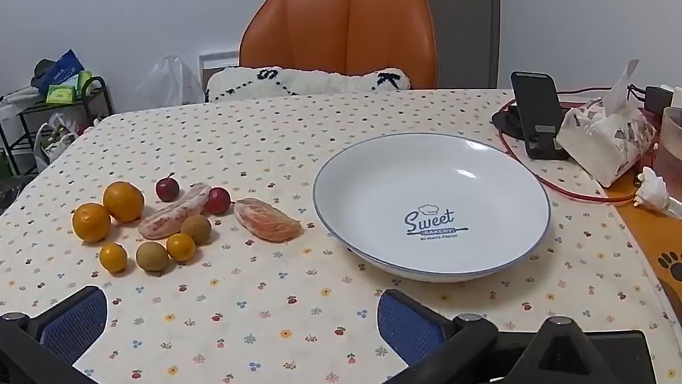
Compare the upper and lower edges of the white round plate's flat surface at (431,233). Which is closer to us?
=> Lower
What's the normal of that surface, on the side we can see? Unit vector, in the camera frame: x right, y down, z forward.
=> x=-0.05, y=-0.82, z=-0.58
